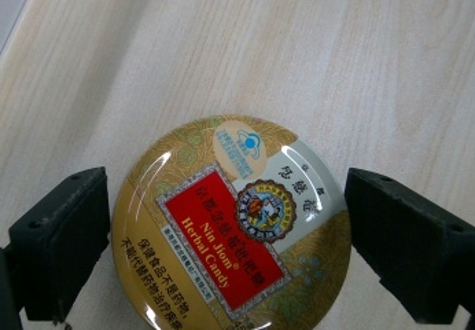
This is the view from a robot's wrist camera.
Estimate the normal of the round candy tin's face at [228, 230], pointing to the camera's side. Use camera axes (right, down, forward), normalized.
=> x=0.15, y=-0.12, z=-0.98
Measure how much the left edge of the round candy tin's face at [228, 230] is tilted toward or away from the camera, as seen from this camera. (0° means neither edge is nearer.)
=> toward by 7 deg
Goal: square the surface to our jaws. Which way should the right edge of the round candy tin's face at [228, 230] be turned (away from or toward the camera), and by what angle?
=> turn it toward the camera by 2 deg
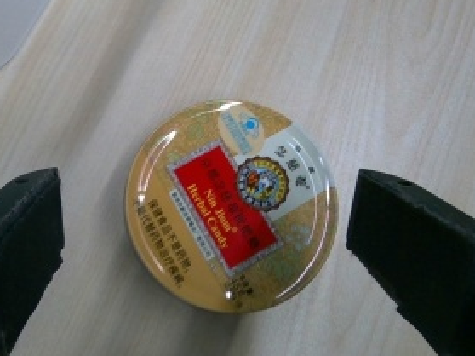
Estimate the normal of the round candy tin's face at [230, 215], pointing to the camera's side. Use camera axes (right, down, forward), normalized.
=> x=0.21, y=-0.20, z=-0.96
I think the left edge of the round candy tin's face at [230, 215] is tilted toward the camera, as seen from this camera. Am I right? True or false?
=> true
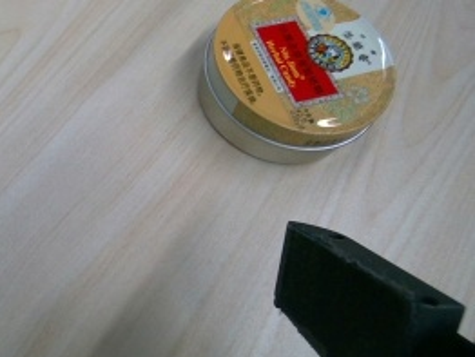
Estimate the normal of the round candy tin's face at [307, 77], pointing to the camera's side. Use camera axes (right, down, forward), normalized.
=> x=0.36, y=-0.43, z=-0.83
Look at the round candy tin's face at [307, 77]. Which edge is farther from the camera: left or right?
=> right
